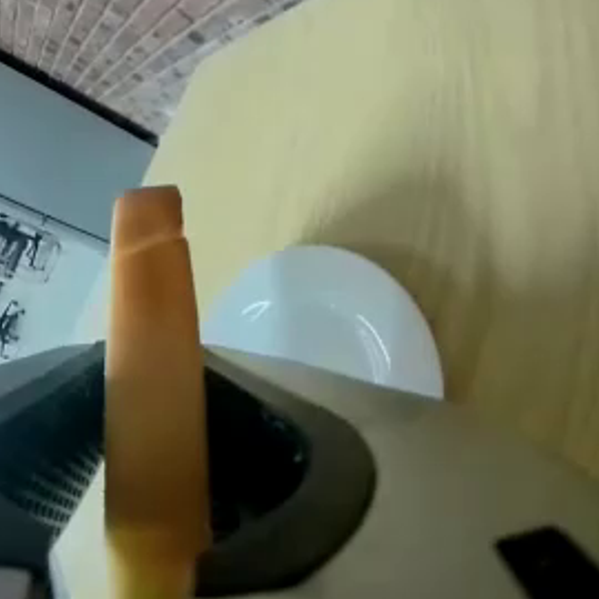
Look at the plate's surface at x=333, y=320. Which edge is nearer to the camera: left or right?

The right edge

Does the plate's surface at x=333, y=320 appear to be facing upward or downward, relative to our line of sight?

Upward

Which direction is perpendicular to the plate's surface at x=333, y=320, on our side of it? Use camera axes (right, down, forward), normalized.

x=-0.60, y=-0.20, z=-0.77

